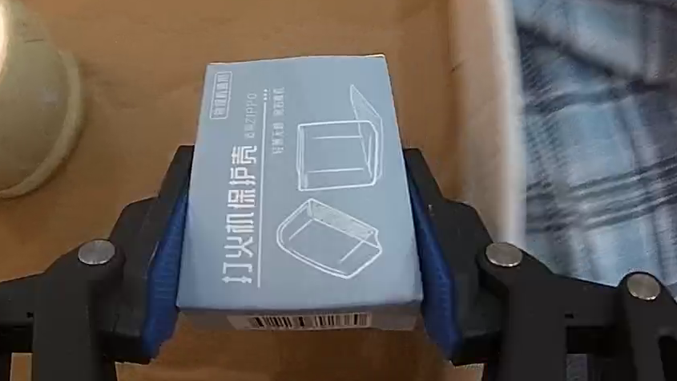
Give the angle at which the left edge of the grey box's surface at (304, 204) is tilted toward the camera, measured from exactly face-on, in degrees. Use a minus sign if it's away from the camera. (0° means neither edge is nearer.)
-4

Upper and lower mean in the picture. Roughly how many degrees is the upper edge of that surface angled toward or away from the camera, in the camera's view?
Away by 24 deg

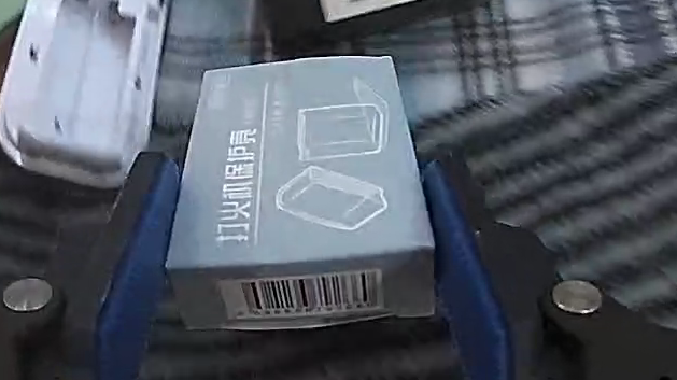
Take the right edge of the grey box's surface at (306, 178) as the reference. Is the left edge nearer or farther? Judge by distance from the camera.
Farther

